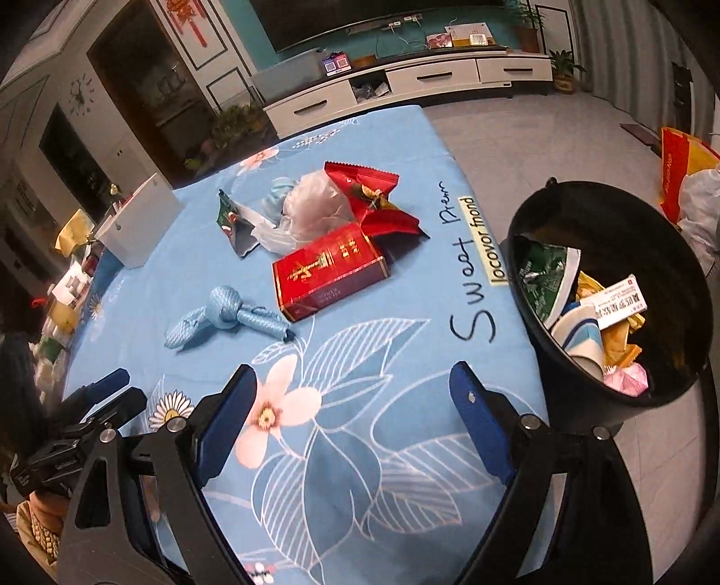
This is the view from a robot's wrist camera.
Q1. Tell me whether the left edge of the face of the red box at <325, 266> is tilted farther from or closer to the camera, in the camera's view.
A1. Farther.

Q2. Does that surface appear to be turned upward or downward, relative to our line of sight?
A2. Up.

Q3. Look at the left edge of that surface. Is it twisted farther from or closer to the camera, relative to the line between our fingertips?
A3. Farther.

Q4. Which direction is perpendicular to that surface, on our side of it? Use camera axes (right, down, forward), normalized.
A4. (-0.31, -0.54, -0.78)

